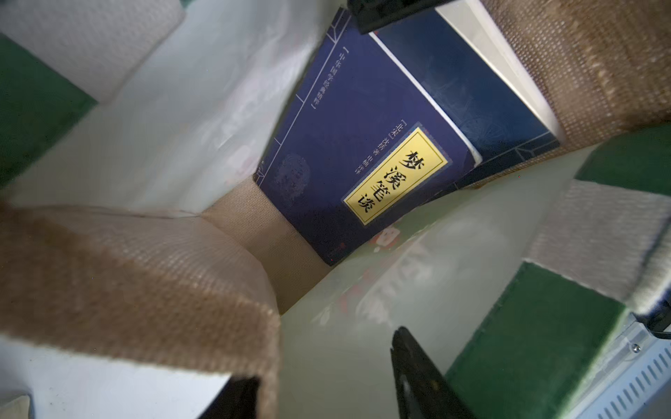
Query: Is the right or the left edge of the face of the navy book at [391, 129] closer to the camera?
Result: Right
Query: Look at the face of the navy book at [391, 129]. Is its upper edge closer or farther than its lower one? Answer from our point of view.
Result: Closer
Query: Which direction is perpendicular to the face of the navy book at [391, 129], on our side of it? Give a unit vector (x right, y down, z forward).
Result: x=-0.43, y=0.44, z=-0.78
